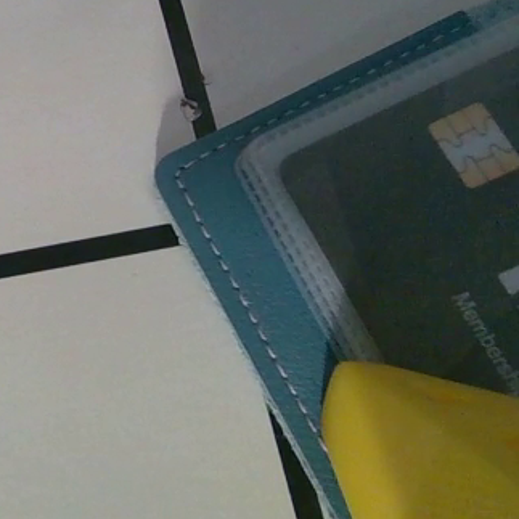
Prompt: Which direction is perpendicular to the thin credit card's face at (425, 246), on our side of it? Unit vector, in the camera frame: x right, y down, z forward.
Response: [0.26, -0.11, -0.96]

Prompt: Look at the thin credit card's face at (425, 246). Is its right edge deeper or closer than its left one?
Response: deeper

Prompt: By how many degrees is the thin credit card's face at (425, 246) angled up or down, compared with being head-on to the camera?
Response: up by 9 deg

